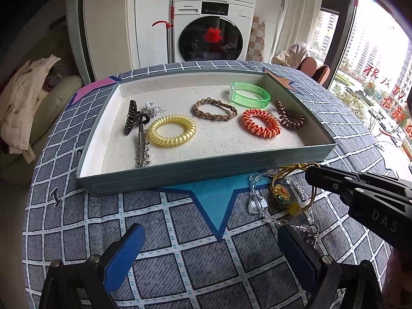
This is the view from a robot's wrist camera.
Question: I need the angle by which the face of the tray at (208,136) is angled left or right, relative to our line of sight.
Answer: Right by 5°.

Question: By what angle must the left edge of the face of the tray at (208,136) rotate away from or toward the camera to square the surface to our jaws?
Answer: Turn it away from the camera by 3°.

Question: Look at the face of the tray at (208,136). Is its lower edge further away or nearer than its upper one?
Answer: Nearer.

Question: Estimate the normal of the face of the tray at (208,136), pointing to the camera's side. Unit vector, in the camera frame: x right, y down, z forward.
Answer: [0.04, -0.65, -0.76]

